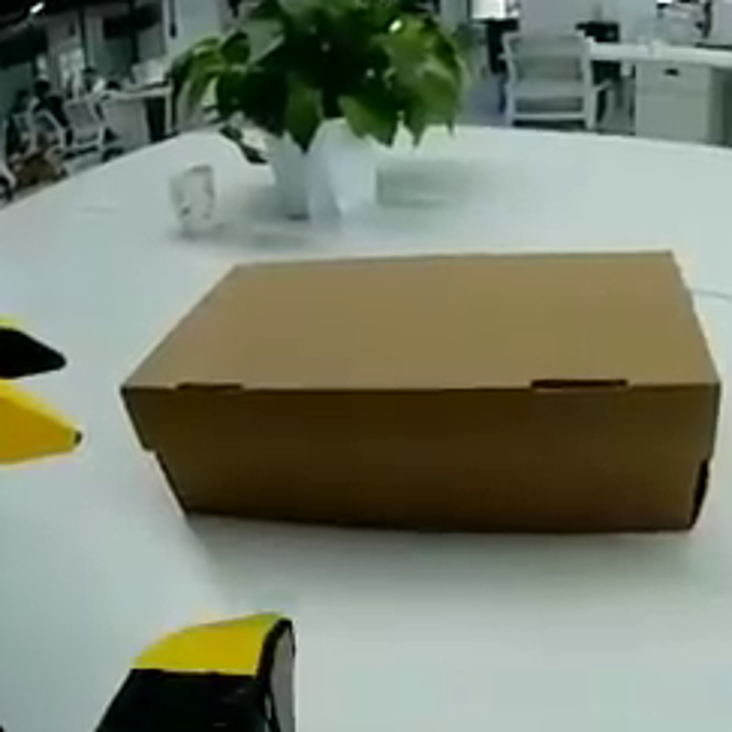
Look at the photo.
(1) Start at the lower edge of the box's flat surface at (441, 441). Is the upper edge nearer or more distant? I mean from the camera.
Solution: nearer
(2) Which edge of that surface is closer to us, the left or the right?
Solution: right
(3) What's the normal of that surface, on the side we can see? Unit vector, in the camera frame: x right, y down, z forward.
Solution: (-0.27, 0.54, -0.80)
